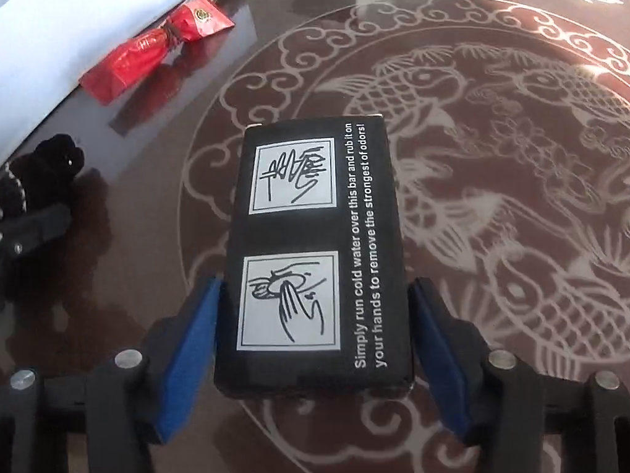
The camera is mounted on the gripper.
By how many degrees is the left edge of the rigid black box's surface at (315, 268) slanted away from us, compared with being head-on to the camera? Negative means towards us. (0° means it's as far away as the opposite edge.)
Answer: 9
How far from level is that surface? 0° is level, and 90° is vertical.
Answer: 1°
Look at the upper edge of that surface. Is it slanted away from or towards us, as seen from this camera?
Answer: away
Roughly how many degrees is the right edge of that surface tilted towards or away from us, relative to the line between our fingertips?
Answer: 9° towards
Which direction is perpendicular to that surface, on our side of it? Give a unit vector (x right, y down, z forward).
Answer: x=-0.15, y=-0.46, z=-0.87
